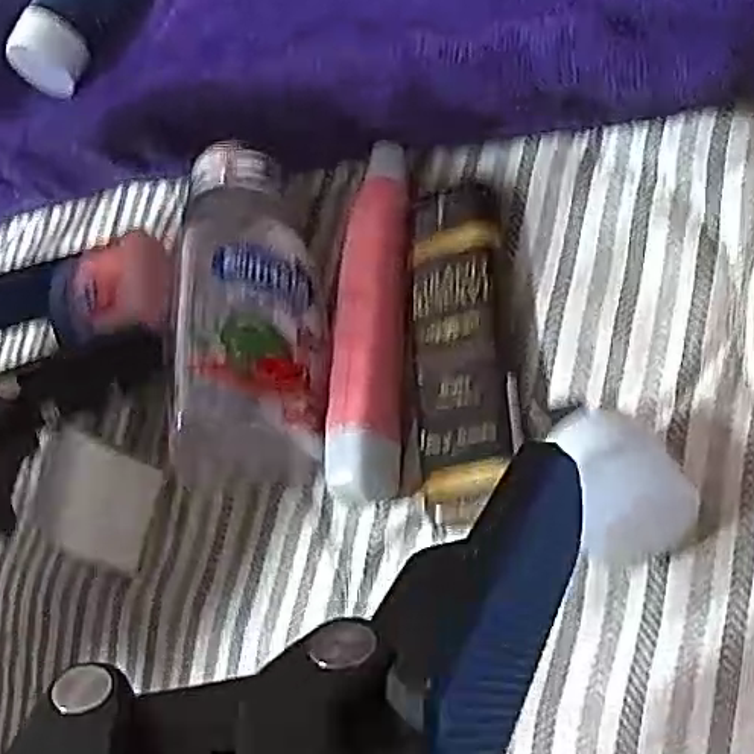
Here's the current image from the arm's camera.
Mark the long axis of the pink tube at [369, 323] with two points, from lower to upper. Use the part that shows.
[363, 503] and [386, 143]
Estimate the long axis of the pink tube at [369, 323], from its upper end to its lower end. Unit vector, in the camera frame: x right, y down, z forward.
(-0.05, 0.91, -0.41)
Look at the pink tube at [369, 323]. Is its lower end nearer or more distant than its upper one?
nearer
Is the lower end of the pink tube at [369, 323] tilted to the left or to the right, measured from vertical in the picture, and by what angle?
4 degrees left
